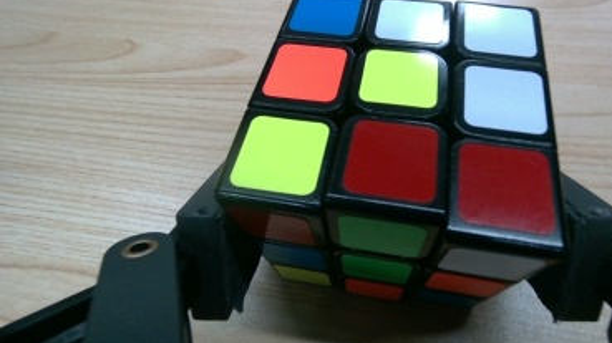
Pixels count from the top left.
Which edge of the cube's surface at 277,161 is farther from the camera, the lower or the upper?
Upper.
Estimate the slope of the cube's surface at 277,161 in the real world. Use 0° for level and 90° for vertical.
2 degrees.
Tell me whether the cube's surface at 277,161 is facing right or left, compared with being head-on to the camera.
Left.
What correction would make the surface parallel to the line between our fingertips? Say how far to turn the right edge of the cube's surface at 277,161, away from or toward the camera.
Turn it away from the camera by 3 degrees.
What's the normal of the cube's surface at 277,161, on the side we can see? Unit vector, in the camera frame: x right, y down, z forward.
[-0.14, -0.45, -0.88]
